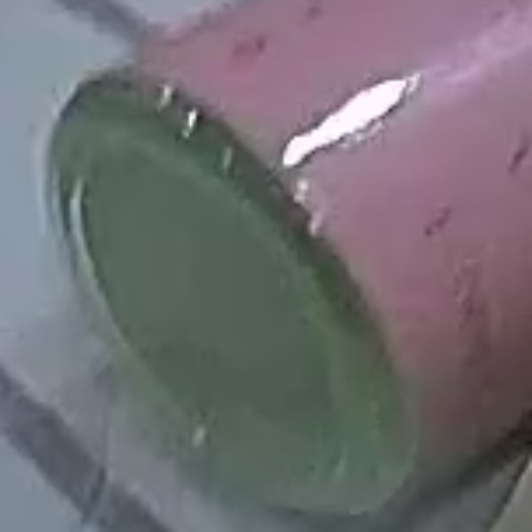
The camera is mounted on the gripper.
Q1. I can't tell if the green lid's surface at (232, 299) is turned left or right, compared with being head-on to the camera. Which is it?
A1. Left.

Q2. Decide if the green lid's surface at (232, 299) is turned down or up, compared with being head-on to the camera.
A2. Down.

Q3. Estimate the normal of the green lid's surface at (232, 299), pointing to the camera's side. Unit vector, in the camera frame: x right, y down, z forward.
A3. x=-0.75, y=0.44, z=-0.48

